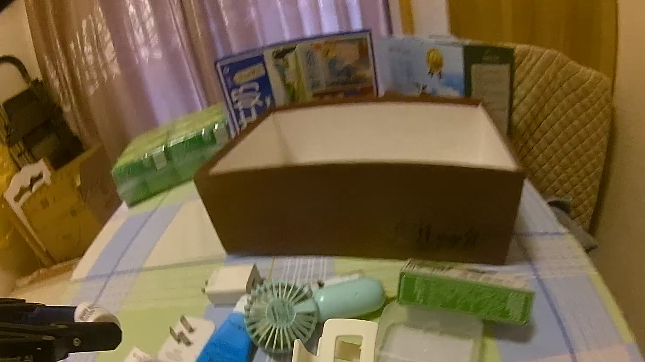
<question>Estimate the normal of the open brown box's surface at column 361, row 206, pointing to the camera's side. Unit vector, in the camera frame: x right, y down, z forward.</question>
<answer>x=-0.24, y=0.50, z=-0.83</answer>
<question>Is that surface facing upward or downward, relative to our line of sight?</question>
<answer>Downward.</answer>
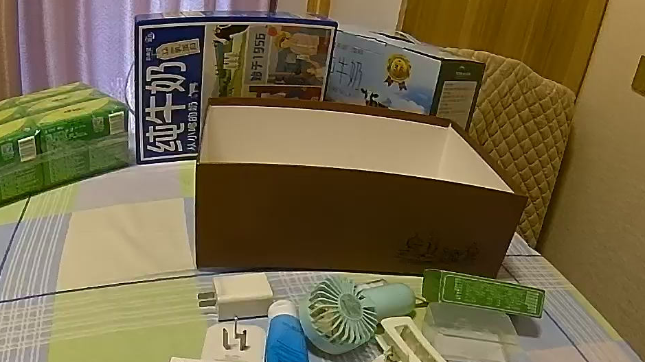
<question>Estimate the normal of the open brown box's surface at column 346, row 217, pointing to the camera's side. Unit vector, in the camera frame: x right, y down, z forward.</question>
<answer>x=0.13, y=0.42, z=-0.90</answer>
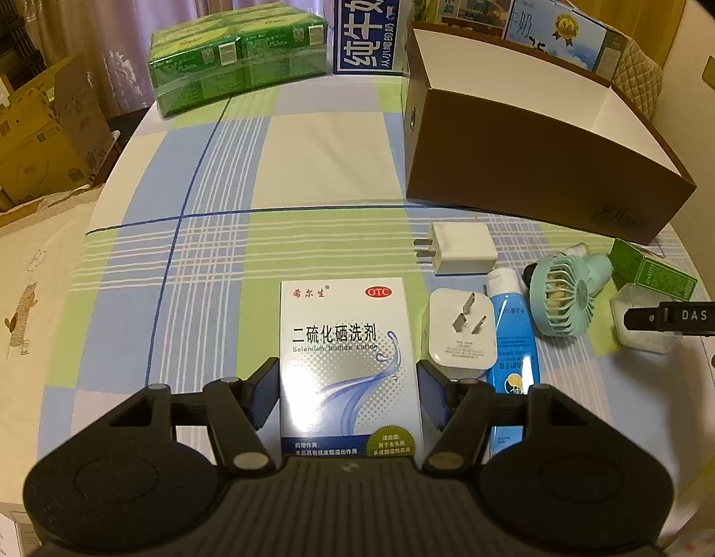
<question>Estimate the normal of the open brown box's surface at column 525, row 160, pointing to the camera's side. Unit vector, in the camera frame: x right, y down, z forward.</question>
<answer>x=-0.08, y=0.85, z=-0.52</answer>
